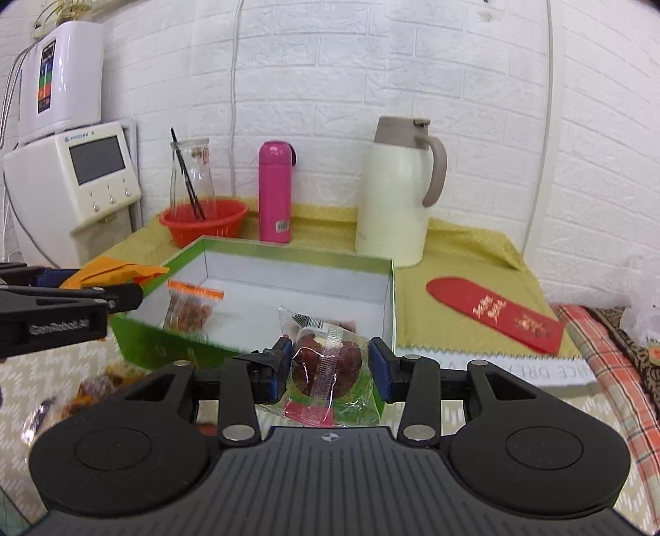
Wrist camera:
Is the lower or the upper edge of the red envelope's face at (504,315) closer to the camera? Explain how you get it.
Normal (right, down, forward): x=0.03, y=-0.89, z=-0.45
Result: The lower edge.
